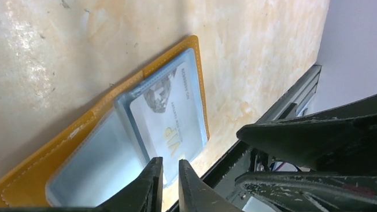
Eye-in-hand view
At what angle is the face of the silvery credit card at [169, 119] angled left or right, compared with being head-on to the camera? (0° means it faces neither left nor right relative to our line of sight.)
53° right

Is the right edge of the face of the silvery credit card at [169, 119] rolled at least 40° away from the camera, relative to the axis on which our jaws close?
yes

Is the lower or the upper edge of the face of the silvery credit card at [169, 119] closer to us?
upper

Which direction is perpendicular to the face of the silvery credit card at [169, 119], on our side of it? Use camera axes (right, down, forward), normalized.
(0.81, 0.23, -0.54)

